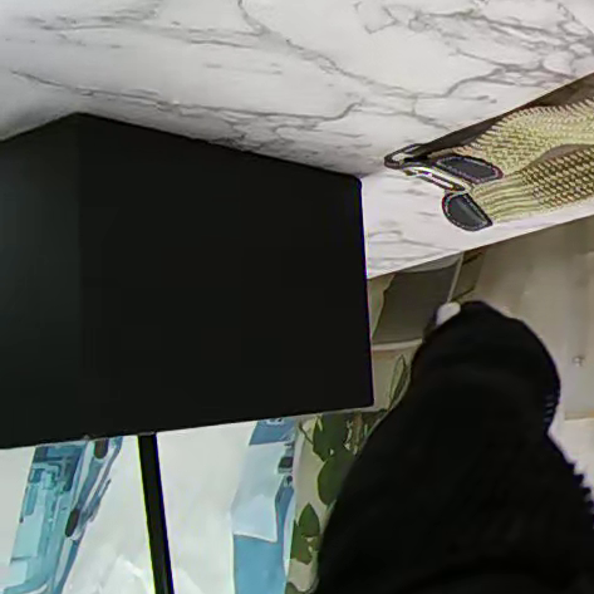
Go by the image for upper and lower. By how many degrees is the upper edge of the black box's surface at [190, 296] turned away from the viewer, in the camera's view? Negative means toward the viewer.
6
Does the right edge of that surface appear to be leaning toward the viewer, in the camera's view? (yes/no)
no
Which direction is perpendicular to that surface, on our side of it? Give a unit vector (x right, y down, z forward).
[0.51, -0.09, -0.86]
